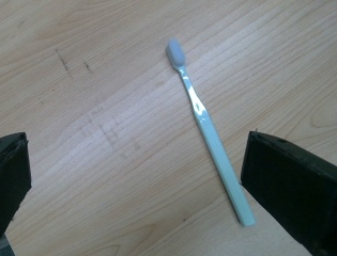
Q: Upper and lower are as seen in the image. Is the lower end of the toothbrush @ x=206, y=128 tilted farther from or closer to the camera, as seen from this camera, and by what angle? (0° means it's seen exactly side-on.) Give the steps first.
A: Ends: lower x=249, y=225; upper x=168, y=41
Axis, upper to lower (right, down, forward): [0.37, 0.92, -0.10]
Result: Closer by 3°
